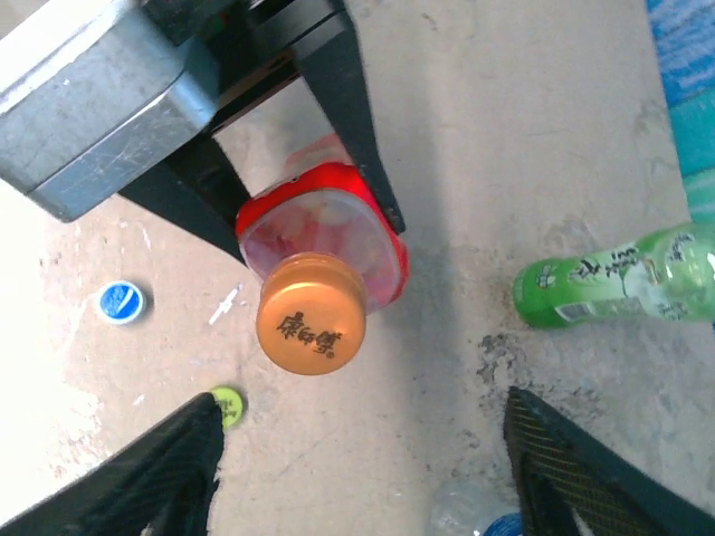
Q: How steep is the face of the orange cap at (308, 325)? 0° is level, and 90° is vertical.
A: 34 degrees
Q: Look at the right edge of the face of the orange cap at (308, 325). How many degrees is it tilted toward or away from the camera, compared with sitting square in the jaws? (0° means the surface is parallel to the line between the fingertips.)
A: 4 degrees away
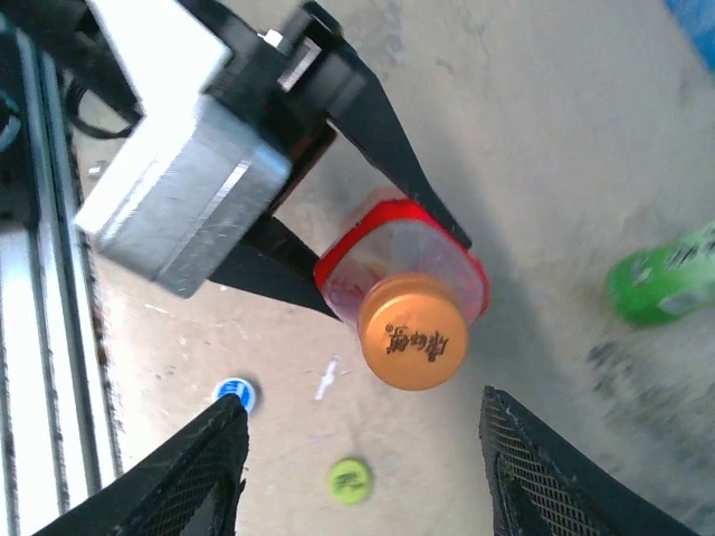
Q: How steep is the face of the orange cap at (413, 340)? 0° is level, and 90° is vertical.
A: 31 degrees
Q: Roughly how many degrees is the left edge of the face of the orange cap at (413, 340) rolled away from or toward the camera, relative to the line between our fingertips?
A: 1 degree toward
